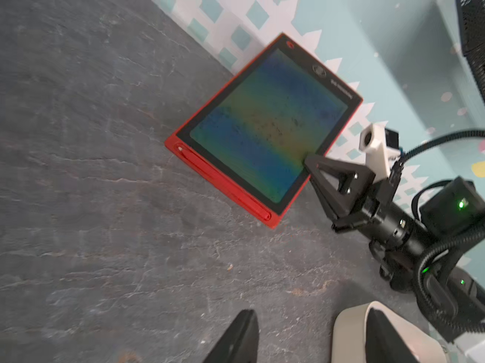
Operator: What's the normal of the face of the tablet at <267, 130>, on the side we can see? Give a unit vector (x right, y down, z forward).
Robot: x=0.01, y=-0.41, z=-0.91
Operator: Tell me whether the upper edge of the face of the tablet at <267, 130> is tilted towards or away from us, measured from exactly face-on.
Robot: Away.
